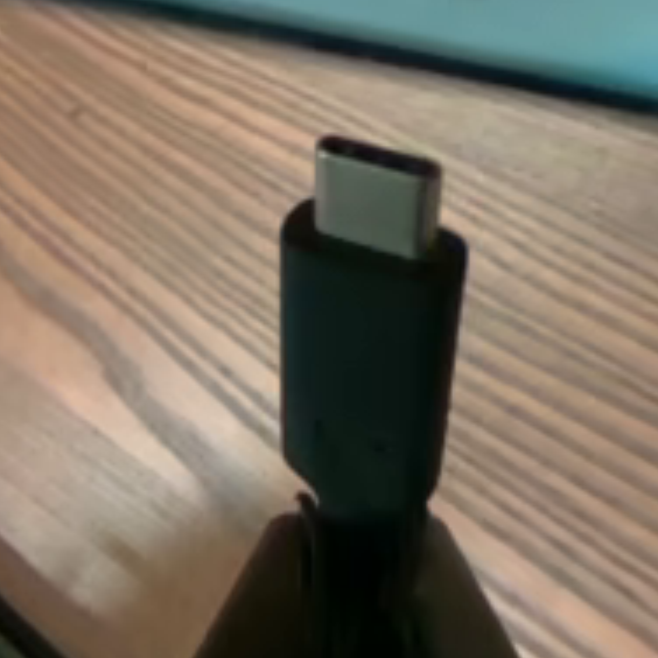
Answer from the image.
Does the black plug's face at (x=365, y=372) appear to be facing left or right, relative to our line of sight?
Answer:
left
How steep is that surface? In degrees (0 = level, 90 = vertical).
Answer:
34 deg
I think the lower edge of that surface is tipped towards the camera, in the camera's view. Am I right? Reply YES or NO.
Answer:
NO
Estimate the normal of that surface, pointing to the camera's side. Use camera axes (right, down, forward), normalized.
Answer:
[-0.25, 0.48, -0.84]
